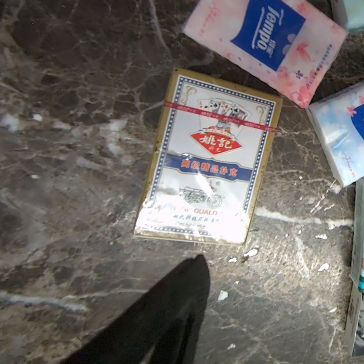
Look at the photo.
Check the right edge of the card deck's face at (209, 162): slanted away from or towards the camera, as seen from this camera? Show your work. Normal (right, down, forward): [-0.20, 0.30, -0.93]
Result: towards
